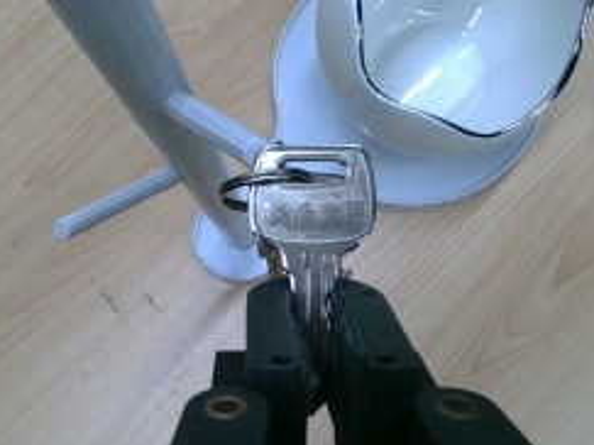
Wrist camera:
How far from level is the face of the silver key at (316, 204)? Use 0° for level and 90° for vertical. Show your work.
Normal (right, down, forward): [0.04, -0.17, -0.98]
Up: [-0.01, -0.26, -0.97]
Result: 6°

